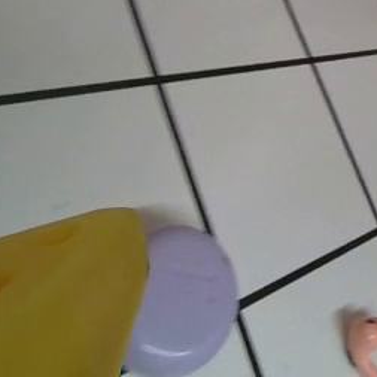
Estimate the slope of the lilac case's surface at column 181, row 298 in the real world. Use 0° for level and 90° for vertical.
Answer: 1 deg
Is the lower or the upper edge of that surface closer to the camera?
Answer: lower
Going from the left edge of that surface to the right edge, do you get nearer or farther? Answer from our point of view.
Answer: farther
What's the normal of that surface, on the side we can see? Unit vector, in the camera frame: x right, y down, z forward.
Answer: [0.48, -0.28, -0.84]
